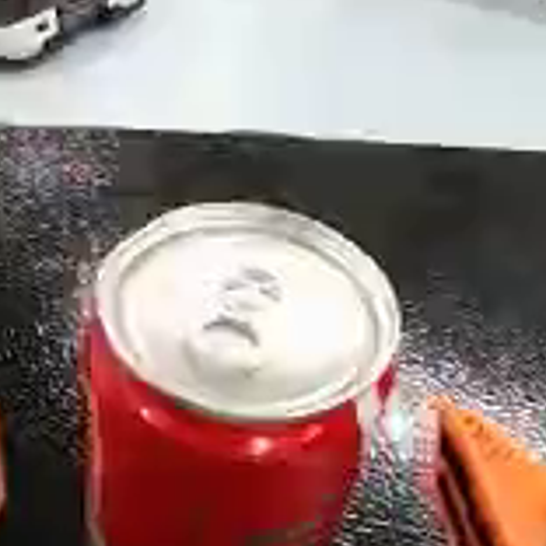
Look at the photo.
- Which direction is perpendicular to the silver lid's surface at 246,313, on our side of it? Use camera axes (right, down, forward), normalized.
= x=0.10, y=-0.73, z=-0.68
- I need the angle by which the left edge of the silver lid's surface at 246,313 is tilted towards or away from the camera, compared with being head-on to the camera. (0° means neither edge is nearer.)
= Towards the camera by 6 degrees.
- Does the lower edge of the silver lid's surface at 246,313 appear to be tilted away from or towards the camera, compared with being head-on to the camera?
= Towards the camera.
